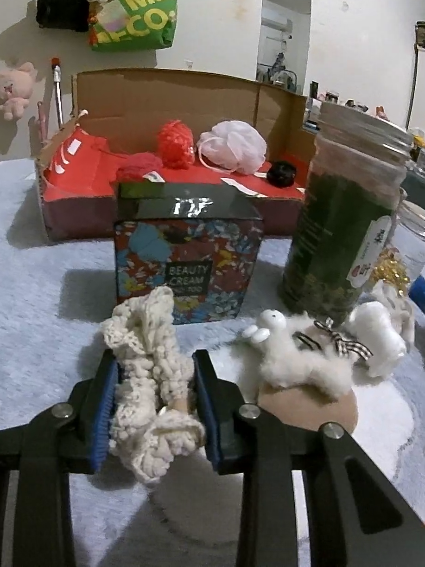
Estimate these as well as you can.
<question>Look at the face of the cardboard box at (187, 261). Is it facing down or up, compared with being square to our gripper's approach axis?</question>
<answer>Down</answer>
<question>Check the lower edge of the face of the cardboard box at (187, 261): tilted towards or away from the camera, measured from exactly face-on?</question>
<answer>Away</answer>
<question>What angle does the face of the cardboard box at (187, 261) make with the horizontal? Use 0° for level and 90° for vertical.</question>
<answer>90 deg</answer>
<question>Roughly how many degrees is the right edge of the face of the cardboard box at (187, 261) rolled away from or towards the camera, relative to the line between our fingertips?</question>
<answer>7 deg away</answer>
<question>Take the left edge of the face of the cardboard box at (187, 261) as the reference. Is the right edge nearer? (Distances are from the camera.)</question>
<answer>No</answer>
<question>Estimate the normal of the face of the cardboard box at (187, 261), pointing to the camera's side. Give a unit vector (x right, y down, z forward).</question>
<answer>(0.27, 0.65, -0.71)</answer>
